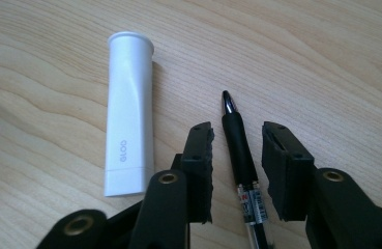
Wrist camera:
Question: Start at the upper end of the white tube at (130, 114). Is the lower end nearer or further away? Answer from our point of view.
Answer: nearer

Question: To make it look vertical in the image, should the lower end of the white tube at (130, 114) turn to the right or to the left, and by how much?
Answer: 0 degrees

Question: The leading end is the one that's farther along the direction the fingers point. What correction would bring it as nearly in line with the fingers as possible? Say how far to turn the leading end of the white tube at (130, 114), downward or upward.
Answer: turn it 54 degrees downward

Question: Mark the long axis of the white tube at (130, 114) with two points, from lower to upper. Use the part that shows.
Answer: (130, 194) and (131, 32)

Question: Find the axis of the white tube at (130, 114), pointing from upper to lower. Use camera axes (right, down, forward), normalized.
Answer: (0.08, 0.94, -0.32)

